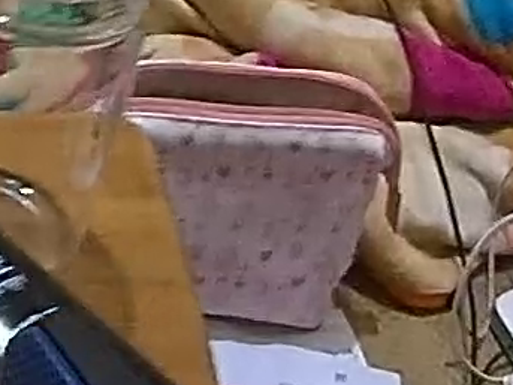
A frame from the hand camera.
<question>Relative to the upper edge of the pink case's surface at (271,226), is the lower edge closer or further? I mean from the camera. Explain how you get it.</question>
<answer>Normal (right, down, forward): x=0.30, y=0.55, z=-0.78
Result: Further.</answer>
